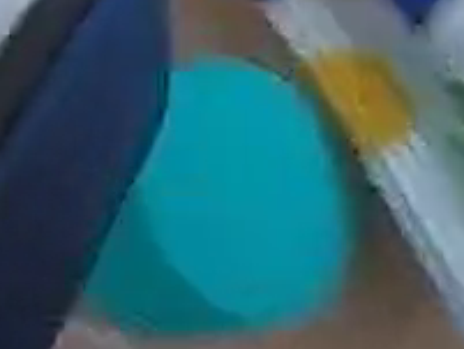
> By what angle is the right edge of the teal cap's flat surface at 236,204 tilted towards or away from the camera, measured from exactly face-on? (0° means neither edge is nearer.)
away from the camera by 32°
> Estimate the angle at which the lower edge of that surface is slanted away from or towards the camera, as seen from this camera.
towards the camera by 1°
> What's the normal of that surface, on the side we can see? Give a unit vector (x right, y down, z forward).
x=0.53, y=-0.02, z=-0.84
